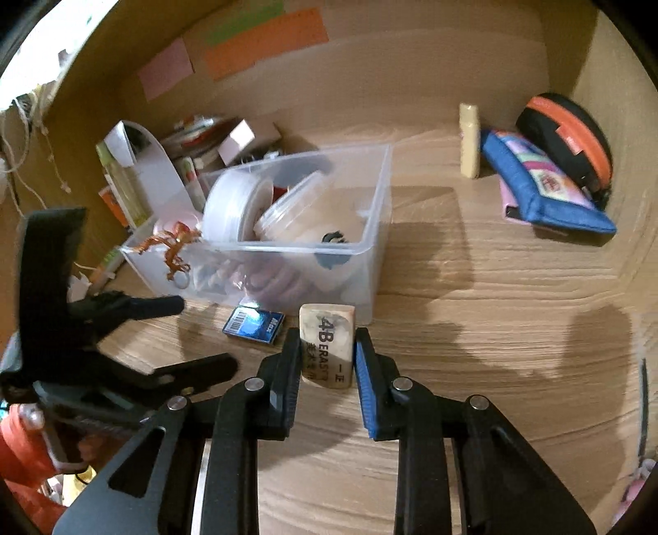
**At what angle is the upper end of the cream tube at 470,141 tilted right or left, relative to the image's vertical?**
1° left

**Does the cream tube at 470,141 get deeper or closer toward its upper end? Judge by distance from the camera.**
closer

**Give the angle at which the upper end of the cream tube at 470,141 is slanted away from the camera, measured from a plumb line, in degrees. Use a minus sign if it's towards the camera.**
-3

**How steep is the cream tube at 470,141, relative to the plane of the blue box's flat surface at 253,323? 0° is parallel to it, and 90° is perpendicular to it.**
89°

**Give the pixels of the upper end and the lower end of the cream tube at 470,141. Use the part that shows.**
468,103 and 469,179

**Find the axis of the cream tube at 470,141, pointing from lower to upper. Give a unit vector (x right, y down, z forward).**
x=-0.24, y=-0.69, z=-0.68

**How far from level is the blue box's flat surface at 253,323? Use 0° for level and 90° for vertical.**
1°

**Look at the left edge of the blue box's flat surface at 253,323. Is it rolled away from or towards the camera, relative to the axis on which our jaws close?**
away from the camera

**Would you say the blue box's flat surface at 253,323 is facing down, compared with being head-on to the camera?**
no

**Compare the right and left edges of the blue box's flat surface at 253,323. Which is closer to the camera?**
the right edge

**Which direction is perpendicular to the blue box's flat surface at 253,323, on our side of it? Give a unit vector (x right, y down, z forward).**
x=-0.23, y=-0.71, z=-0.67

